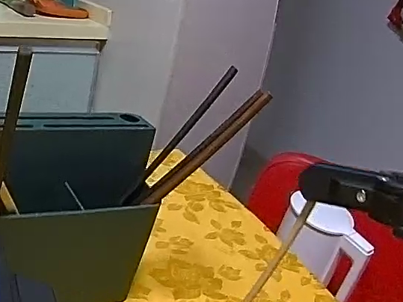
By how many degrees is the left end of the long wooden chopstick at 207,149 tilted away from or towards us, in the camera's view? 2 deg away
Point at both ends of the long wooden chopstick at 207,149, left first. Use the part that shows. 143,205 and 268,91
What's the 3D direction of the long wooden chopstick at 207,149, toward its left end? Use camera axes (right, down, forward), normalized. [-0.76, 0.65, 0.05]
